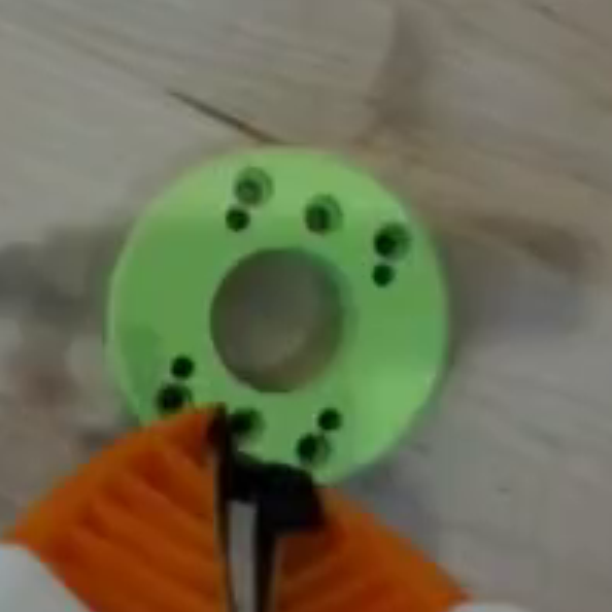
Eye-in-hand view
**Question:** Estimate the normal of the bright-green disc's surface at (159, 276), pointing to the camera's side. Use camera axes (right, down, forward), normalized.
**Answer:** x=0.20, y=-0.01, z=-0.98

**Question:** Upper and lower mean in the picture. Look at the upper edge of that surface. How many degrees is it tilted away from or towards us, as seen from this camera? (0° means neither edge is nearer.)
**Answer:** 2 deg away from us.

